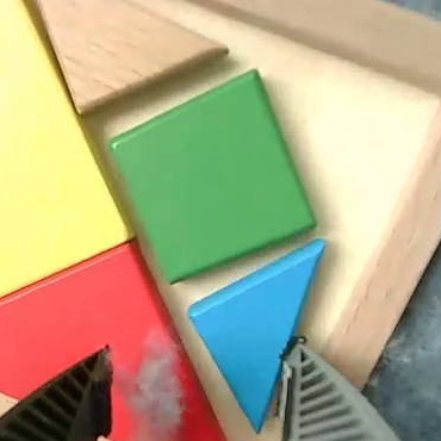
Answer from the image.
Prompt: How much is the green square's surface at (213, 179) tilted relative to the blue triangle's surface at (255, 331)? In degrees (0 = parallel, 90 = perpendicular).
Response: 1 degree.

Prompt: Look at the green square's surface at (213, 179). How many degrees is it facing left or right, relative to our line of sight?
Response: Left by 3 degrees.

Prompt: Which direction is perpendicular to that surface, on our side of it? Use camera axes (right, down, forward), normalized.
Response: [-0.05, 0.10, -0.99]

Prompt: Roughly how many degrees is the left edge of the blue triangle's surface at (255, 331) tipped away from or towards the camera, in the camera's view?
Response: 0 degrees.

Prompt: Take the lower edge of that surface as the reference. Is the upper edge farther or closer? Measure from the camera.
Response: Closer.

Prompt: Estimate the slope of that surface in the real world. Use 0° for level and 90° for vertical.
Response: 2 degrees.

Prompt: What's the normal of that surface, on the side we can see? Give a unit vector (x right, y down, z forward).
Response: [-0.06, 0.12, -0.99]

